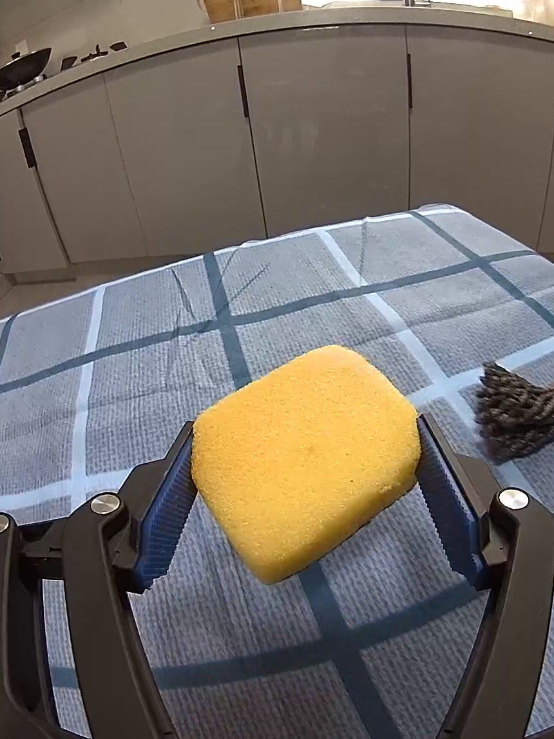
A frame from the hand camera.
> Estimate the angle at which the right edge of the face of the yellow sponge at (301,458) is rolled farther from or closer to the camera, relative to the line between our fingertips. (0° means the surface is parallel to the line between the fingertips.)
1° closer.
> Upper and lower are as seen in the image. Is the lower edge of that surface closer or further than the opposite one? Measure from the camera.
Closer.
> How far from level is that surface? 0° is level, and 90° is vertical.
10°.
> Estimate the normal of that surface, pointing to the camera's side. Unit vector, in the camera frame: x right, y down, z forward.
[-0.06, -0.57, -0.82]
